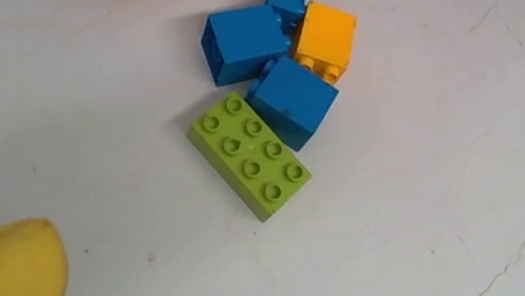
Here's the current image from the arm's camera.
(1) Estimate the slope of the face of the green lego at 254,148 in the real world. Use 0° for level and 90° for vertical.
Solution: 4°
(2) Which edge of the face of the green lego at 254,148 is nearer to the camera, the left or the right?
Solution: The left edge
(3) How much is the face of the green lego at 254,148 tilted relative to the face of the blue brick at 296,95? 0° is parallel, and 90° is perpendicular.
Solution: 2°
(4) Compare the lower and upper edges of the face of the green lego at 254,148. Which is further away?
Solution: The upper edge
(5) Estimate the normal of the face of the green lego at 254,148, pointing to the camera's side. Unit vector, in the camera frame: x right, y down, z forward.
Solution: x=0.16, y=-0.27, z=-0.95
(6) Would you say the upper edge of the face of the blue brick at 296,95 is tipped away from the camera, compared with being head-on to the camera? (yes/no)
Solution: Yes
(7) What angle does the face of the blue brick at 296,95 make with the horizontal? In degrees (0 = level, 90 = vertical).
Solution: 3°
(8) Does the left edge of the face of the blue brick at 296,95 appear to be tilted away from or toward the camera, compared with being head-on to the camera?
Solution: Toward the camera
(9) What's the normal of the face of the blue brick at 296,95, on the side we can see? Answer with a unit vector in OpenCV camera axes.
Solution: x=0.17, y=-0.31, z=-0.93
